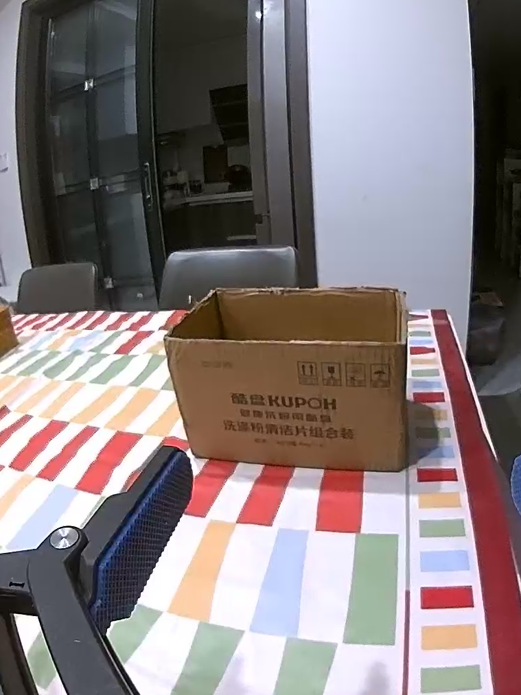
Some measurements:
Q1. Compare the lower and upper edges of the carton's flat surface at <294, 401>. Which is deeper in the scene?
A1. the lower edge

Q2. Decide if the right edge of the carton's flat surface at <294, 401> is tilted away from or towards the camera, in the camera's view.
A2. towards the camera

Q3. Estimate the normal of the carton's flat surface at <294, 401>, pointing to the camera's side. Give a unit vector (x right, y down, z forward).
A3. (-0.29, 0.46, -0.84)

